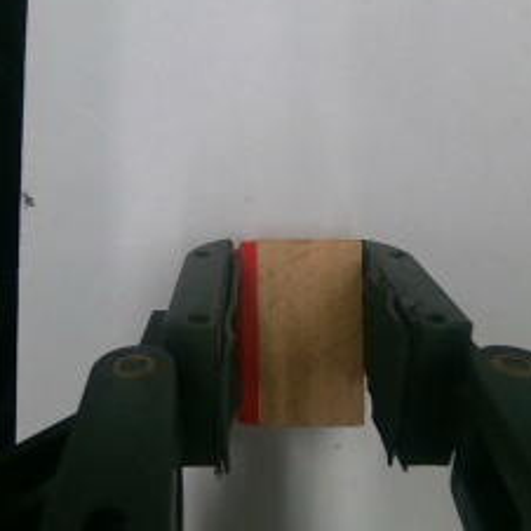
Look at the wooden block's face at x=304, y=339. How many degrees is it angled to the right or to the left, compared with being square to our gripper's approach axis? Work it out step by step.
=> Normal (right, down, forward): (0.01, 0.09, -1.00)
Fingers: (-0.03, -0.34, 0.94)
Result: 1° to the left
